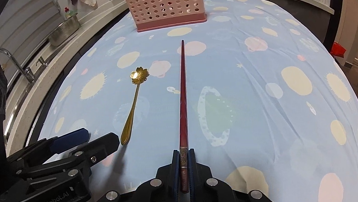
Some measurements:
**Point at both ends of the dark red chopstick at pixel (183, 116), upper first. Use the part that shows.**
(182, 40) and (184, 193)

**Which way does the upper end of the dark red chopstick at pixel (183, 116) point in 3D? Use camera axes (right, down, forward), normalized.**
x=0.01, y=-0.76, z=0.65

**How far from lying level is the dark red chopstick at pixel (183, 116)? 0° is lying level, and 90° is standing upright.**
2°

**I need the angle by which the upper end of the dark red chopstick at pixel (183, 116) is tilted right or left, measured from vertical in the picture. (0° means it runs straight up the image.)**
left by 1°

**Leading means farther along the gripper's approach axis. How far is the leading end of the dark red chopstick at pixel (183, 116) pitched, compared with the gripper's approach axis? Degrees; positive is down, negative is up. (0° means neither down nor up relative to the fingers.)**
-42

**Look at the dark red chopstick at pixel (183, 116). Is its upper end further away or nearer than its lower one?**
further away

